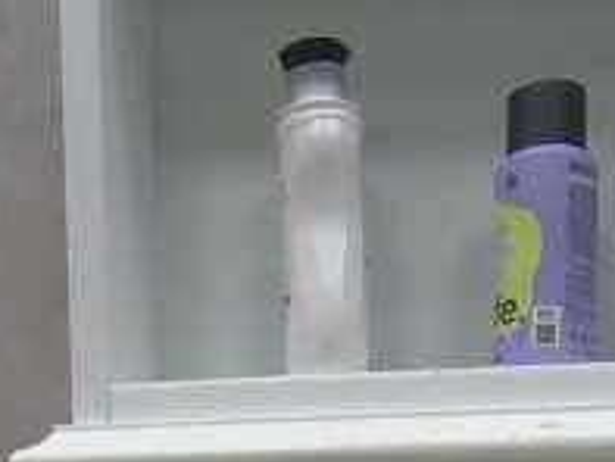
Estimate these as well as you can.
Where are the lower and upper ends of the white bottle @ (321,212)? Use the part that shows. (327,371) and (315,38)
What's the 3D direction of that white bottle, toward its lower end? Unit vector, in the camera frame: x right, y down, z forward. (0.04, 0.94, -0.33)
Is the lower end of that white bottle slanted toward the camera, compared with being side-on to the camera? yes
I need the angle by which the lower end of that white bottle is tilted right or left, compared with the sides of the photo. 2 degrees right
